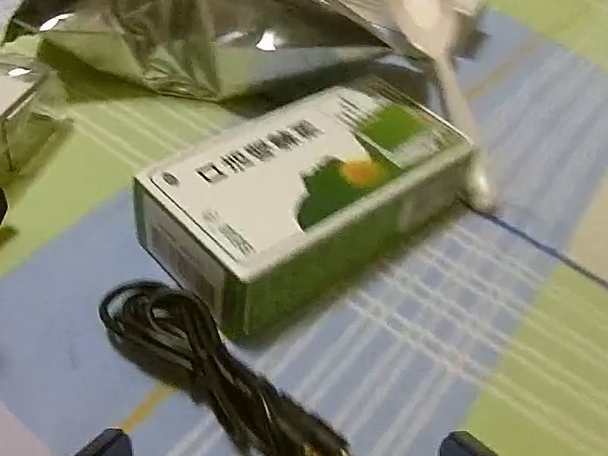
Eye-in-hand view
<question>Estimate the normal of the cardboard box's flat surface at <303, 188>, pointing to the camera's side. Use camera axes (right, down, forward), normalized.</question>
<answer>[0.14, -0.70, -0.71]</answer>
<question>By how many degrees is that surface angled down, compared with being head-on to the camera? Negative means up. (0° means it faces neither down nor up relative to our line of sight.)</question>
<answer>-48</answer>
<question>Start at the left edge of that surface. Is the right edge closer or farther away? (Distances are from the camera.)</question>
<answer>Farther away.</answer>
